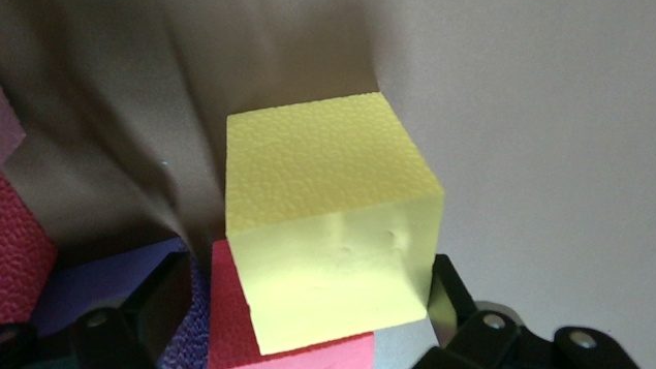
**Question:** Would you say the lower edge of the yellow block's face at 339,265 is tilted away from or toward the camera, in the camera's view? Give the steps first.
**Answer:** Normal (right, down, forward): x=0.20, y=0.63, z=-0.75
Result: Away from the camera

